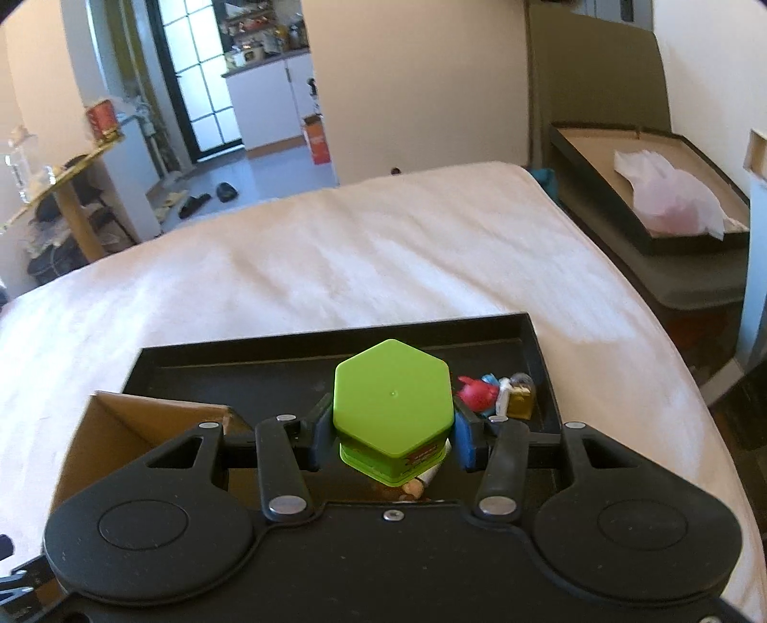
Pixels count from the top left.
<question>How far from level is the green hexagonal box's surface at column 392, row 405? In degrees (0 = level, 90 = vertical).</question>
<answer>6 deg</answer>
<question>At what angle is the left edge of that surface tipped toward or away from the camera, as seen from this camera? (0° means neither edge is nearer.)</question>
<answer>3 deg away</answer>
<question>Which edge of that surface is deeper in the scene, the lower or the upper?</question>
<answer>upper</answer>
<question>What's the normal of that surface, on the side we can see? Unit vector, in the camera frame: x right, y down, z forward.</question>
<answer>x=-0.05, y=-0.72, z=-0.69</answer>
